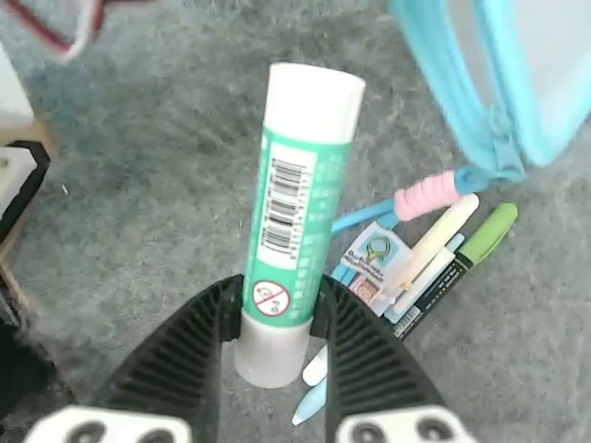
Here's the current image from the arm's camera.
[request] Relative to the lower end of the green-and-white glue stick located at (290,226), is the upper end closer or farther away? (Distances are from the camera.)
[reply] Closer
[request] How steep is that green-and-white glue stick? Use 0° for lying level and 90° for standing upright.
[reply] 21 degrees
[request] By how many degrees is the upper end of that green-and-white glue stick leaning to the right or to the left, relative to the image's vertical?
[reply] To the right by 10 degrees
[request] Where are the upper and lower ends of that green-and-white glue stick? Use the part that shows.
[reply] (318,66) and (263,387)
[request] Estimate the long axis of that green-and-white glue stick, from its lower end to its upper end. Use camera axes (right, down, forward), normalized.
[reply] x=0.16, y=-0.89, z=-0.44
